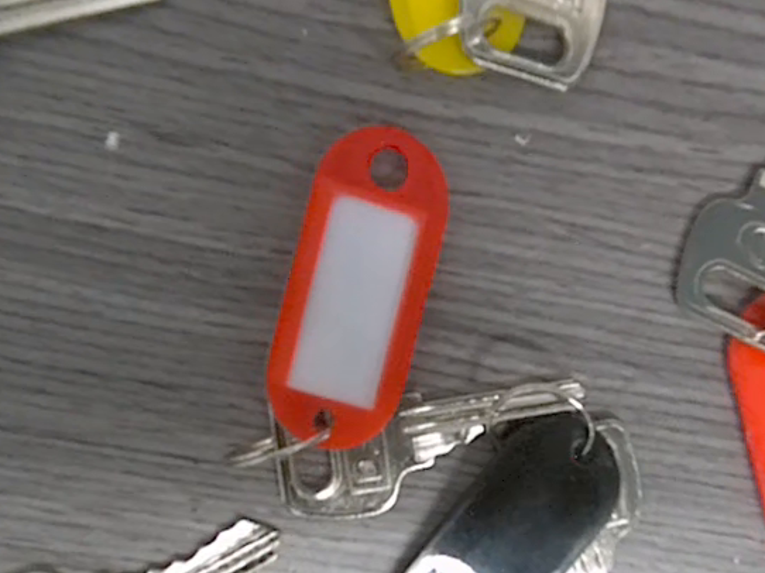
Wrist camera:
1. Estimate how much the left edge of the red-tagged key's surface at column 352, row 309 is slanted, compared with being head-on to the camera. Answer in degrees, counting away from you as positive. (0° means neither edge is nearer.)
-4
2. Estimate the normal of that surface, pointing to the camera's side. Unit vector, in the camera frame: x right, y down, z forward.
x=0.10, y=0.00, z=-1.00
